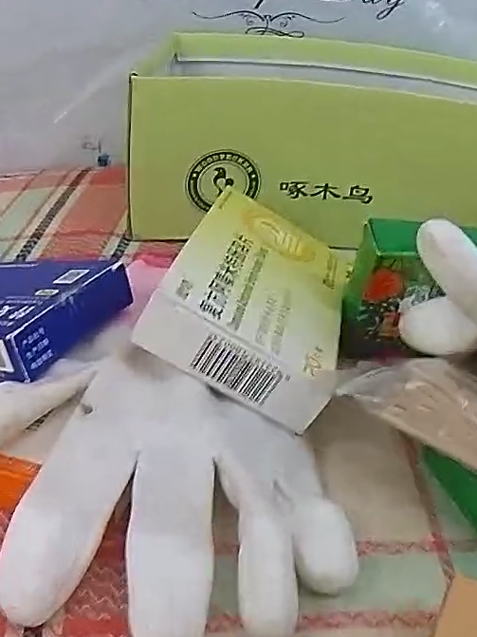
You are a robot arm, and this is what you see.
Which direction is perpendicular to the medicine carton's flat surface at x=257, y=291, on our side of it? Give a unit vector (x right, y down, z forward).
x=0.49, y=-0.74, z=-0.46

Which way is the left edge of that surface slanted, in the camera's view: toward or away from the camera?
toward

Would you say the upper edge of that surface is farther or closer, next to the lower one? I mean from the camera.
farther

